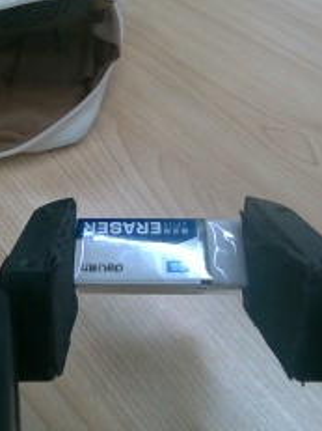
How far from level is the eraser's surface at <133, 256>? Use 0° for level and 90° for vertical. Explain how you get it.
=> Normal (right, down, forward): [0.02, -0.37, -0.93]
Up: [0.04, -0.48, -0.88]
Result: 7 deg
